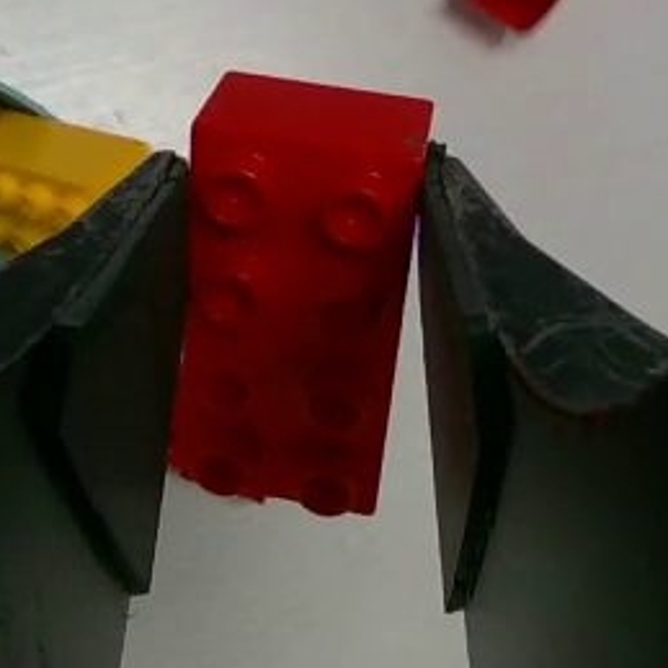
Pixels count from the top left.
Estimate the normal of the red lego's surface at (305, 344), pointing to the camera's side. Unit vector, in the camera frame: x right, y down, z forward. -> [-0.04, 0.60, -0.80]
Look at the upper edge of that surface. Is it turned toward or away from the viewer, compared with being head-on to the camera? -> Toward the viewer
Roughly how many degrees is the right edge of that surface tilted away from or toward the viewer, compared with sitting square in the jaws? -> 1 degree toward the viewer
